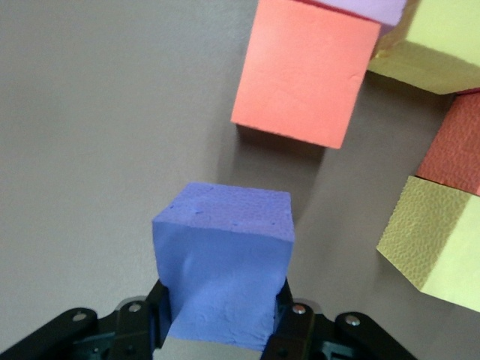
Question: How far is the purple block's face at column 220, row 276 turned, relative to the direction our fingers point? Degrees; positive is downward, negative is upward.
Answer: 12

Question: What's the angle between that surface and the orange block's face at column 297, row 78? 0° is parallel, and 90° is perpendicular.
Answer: 8°

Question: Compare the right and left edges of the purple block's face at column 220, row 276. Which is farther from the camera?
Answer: left

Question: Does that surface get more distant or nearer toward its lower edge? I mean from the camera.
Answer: more distant

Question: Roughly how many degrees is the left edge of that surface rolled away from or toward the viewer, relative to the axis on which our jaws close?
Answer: away by 7°

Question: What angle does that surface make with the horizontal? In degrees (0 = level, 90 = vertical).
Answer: 8°

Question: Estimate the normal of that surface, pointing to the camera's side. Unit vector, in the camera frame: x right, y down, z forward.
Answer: [-0.12, 0.29, -0.95]

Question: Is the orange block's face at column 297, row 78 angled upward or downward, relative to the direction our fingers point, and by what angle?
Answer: down by 6°

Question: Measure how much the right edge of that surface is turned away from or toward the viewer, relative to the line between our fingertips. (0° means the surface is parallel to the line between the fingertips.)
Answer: toward by 2°

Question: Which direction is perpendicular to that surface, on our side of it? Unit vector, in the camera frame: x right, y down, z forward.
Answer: [-0.04, 0.18, -0.98]

